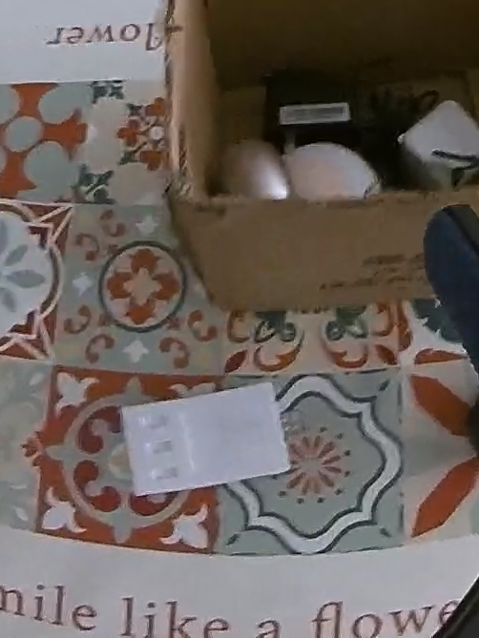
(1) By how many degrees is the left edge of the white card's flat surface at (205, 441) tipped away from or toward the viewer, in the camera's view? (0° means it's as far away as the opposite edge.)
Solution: Away from the viewer by 5 degrees.
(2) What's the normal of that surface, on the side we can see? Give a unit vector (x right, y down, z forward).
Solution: x=-0.04, y=-0.19, z=-0.98
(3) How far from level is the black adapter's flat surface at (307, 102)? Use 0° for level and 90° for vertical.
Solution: 10 degrees.
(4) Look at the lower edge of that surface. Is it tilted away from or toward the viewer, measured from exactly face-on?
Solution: Toward the viewer.
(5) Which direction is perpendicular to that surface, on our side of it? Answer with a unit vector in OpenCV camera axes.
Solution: x=-0.13, y=-0.37, z=-0.92
